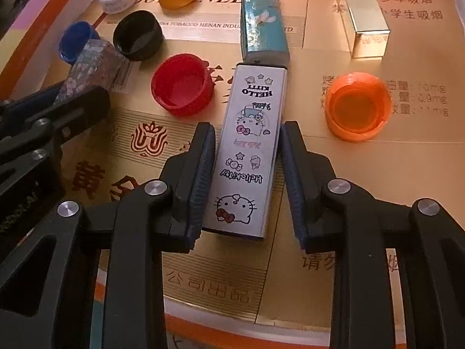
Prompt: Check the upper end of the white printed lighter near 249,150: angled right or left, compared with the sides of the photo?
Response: Right

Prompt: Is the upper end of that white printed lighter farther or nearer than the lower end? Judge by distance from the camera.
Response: Farther

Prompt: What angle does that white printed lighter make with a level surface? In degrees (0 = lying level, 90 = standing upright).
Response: 2°

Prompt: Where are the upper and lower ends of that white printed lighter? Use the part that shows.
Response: 263,64 and 234,235

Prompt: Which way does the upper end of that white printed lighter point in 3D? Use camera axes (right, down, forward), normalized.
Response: (0.18, -0.96, 0.22)

